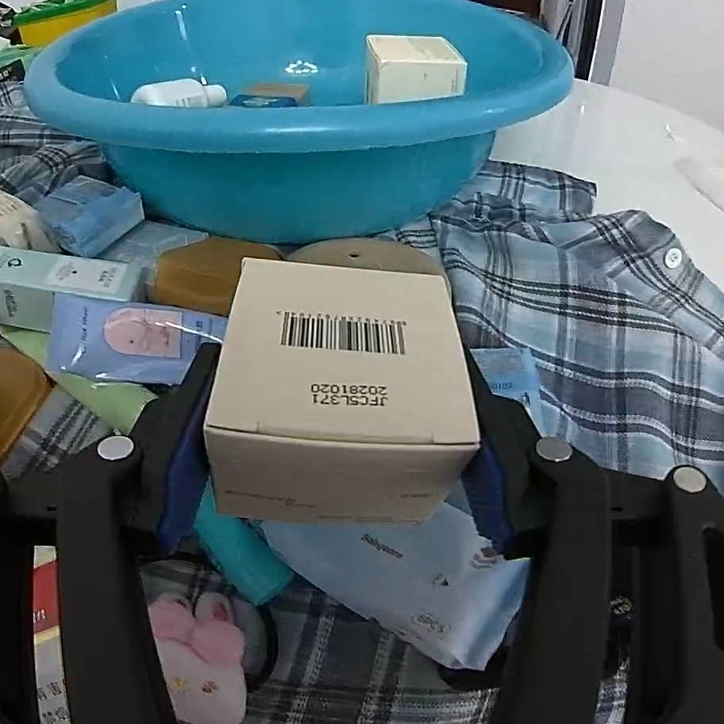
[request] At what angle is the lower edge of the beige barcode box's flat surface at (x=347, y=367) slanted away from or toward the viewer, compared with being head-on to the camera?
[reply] toward by 37°
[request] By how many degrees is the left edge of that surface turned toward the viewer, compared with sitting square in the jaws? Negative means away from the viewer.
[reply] 4
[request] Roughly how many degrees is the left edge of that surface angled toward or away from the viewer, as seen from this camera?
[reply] toward by 8°
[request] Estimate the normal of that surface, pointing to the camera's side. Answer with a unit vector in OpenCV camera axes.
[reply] (0.13, -0.61, -0.78)
